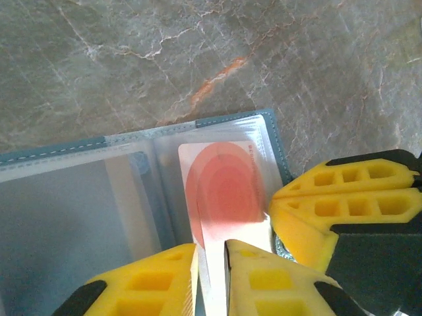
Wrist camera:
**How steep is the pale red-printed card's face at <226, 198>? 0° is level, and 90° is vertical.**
3°

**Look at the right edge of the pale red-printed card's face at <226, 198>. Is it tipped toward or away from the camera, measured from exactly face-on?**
away

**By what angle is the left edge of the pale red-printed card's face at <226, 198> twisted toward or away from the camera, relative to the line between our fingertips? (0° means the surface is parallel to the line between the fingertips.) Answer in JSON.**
{"direction": "toward", "degrees": 34}

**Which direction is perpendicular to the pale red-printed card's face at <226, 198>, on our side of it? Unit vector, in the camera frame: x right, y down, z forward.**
(0.54, -0.16, -0.82)

